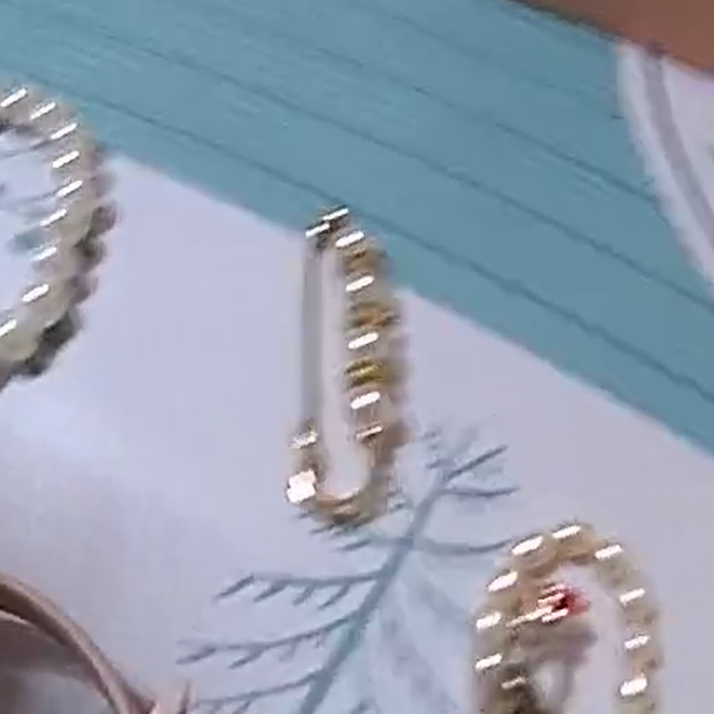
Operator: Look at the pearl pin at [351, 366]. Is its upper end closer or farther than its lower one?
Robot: farther
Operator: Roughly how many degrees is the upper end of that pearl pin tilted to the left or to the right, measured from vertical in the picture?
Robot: to the left by 1°
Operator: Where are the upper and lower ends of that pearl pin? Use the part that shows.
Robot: [347, 208] and [351, 525]
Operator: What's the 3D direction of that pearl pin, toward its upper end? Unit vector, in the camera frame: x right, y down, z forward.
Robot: x=-0.01, y=-0.85, z=0.52
